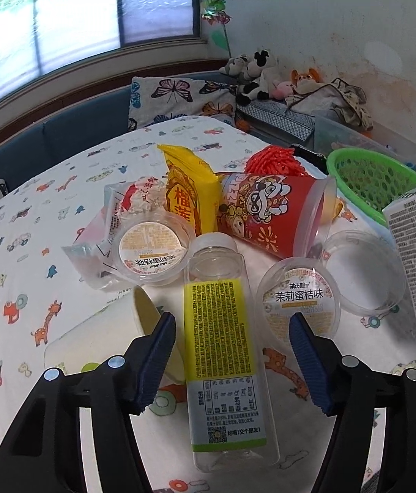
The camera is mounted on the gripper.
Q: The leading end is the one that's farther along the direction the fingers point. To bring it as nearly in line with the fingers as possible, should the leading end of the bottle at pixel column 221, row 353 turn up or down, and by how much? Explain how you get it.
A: Ends: upper column 211, row 232; lower column 234, row 470
Axis, lower to upper (right, down, forward): (-0.04, -0.71, 0.71)
Fingers: (0.08, -0.22, 0.97)
Result: Turn it 33° down
